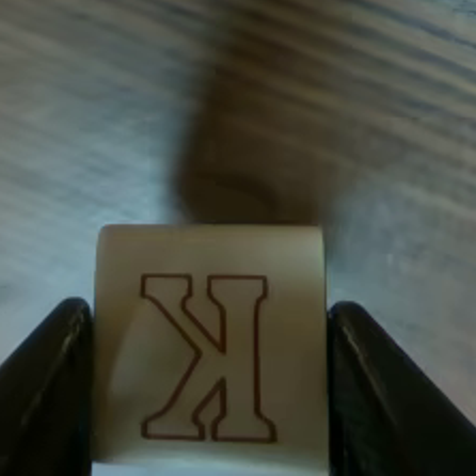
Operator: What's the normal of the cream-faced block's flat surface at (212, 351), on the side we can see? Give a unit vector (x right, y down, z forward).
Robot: (-0.01, -0.21, -0.98)
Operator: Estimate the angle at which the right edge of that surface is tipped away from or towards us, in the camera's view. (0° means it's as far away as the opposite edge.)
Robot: Towards by 2 degrees
